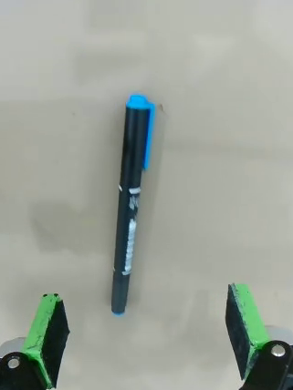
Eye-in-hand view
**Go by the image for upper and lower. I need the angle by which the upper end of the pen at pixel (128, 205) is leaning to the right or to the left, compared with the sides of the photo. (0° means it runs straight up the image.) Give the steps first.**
Ends: upper (141, 95); lower (116, 314)
Result: 6° right.

